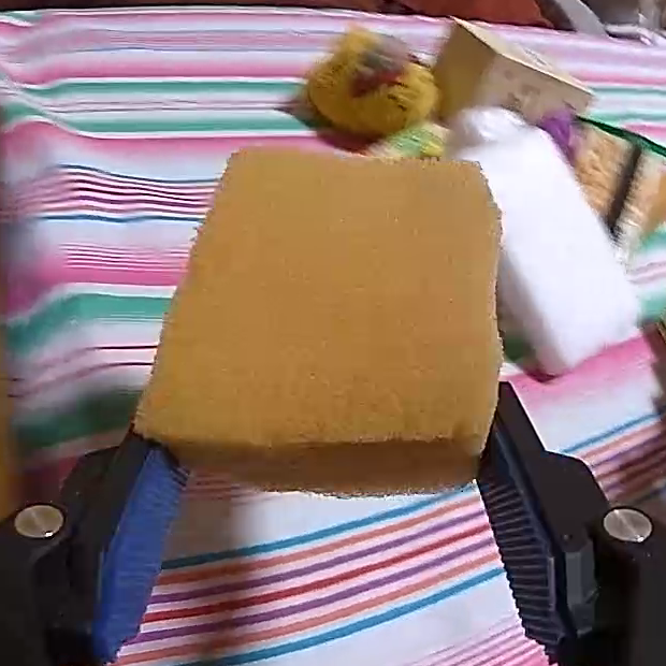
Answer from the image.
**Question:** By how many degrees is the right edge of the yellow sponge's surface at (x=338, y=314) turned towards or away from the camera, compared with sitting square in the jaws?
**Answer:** 3° towards

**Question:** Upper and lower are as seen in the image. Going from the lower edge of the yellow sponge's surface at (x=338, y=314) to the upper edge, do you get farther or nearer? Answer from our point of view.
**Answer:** farther

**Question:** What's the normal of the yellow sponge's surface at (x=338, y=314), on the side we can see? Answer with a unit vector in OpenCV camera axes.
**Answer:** (-0.03, -0.55, -0.84)

